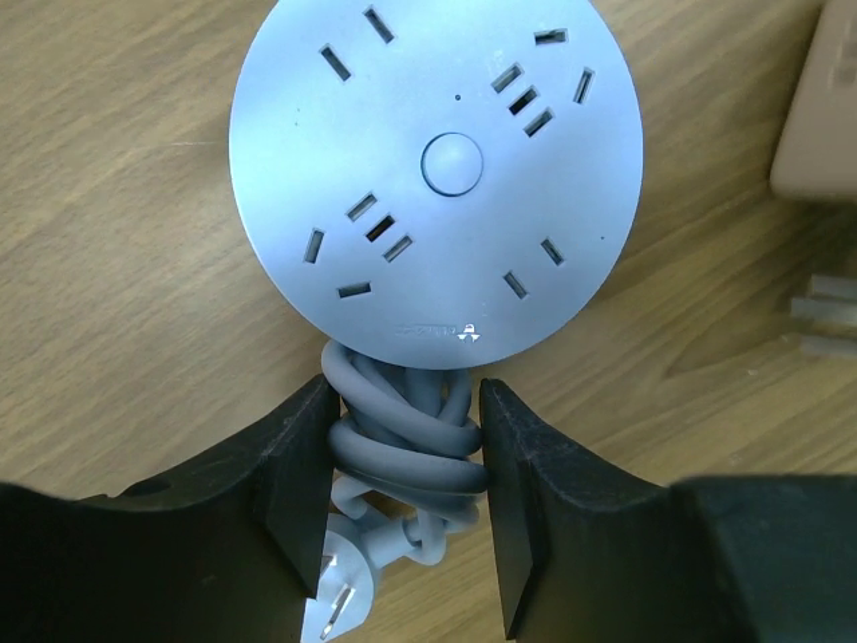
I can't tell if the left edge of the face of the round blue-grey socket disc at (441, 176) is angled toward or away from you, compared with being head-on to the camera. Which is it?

toward me

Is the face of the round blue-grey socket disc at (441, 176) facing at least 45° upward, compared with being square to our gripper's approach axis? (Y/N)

N

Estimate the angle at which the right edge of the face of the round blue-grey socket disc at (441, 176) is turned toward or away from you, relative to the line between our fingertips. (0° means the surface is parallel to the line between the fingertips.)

8° away from me

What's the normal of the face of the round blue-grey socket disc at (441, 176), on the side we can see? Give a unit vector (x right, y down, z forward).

(0.13, 0.25, -0.96)

